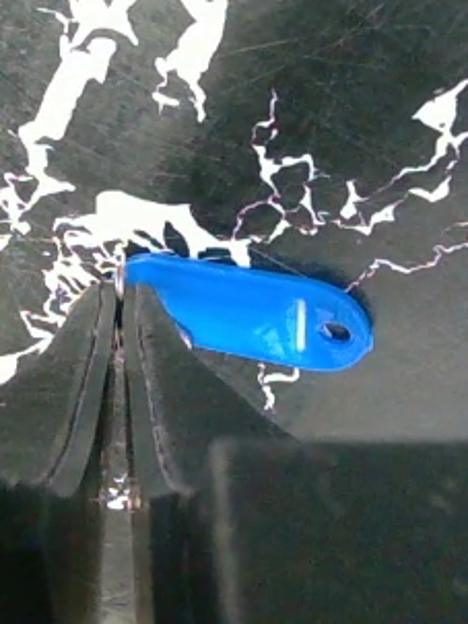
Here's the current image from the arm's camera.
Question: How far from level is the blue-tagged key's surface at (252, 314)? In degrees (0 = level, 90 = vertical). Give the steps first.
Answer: Normal (right, down, forward): (-0.25, 0.59, -0.77)
Up: (-0.26, 0.69, -0.68)
Result: 8°

